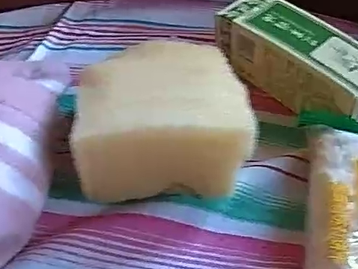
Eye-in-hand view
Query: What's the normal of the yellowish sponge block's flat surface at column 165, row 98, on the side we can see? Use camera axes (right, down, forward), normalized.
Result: x=-0.05, y=-0.78, z=-0.62
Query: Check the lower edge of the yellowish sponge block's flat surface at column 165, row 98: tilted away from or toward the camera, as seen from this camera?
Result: toward
